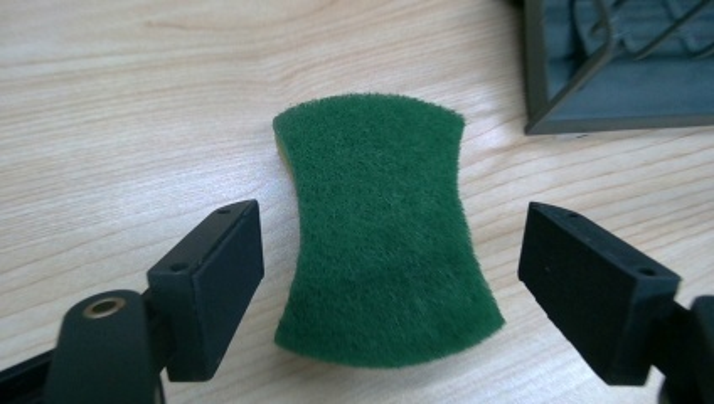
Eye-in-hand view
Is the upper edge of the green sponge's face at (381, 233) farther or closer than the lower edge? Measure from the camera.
Farther.
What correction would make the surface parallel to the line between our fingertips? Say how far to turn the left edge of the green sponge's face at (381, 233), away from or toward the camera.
Turn it 4 degrees away from the camera.
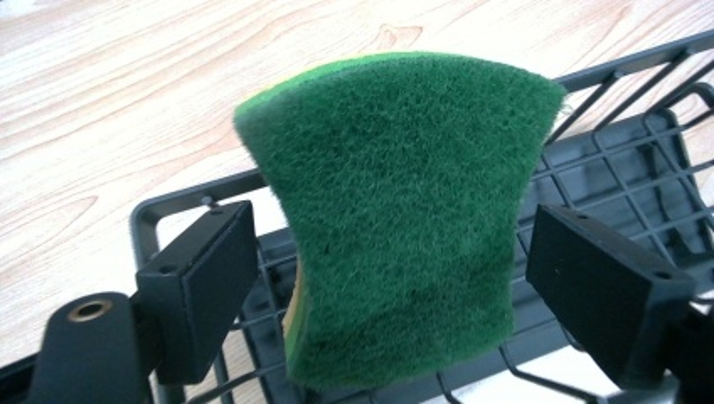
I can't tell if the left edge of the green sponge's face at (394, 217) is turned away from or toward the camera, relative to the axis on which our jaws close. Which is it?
Toward the camera.
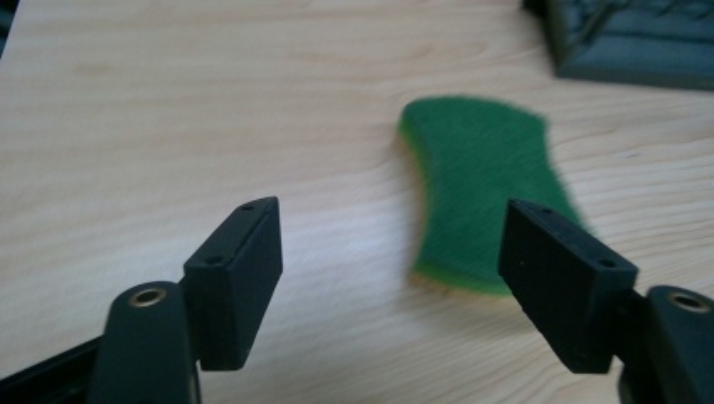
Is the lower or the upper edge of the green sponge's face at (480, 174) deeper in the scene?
The upper edge.
